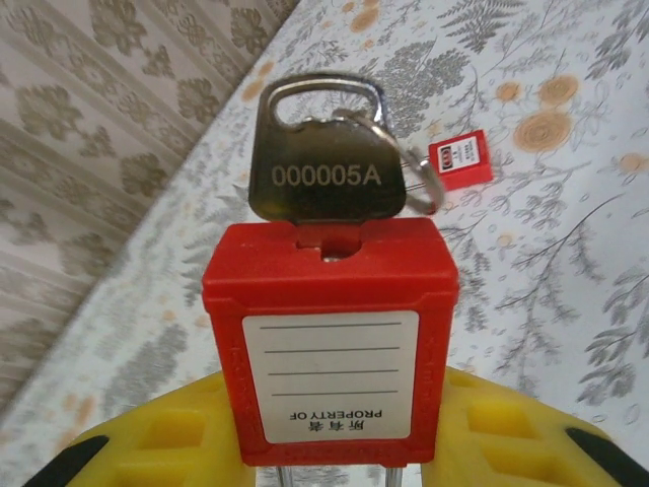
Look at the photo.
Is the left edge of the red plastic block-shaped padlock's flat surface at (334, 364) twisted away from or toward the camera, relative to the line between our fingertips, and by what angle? 0 degrees
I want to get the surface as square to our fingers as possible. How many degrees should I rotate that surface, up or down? turn it up by 1 degree
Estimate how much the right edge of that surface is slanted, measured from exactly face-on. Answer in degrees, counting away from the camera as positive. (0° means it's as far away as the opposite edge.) 1
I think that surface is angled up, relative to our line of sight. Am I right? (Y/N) N
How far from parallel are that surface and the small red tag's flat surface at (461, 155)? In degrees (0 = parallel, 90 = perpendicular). 61 degrees
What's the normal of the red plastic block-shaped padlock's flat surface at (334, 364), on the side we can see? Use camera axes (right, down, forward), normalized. [-0.01, 0.45, -0.89]
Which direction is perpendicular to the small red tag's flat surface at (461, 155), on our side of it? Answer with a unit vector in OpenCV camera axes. [-0.51, -0.42, -0.75]
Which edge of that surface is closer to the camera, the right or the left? right
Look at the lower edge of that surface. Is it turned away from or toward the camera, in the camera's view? toward
